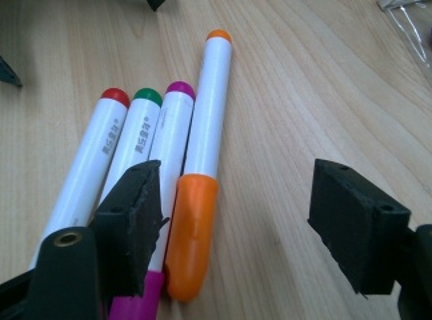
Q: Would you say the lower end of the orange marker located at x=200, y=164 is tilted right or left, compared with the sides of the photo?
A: left
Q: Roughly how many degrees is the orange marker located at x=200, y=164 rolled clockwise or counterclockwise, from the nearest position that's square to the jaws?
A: 10° clockwise
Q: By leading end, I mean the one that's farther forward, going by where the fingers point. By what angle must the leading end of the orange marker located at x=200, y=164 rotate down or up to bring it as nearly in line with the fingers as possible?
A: turn it 46° down
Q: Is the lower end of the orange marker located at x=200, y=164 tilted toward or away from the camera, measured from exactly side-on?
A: toward
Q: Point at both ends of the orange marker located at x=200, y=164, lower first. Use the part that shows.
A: x=178, y=300 and x=222, y=30
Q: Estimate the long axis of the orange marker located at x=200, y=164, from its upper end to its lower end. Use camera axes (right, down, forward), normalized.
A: [-0.12, 0.89, -0.44]
